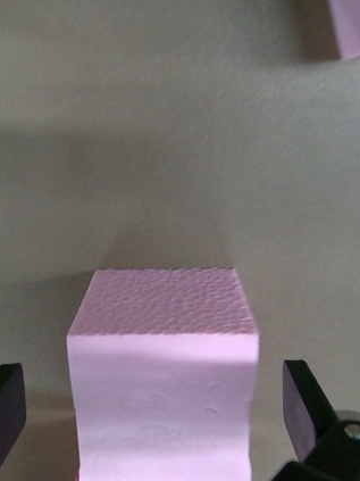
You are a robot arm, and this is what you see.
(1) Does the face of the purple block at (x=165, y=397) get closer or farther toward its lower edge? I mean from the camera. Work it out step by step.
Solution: Normal (right, down, forward): x=0.02, y=0.29, z=-0.96
Result: Farther.
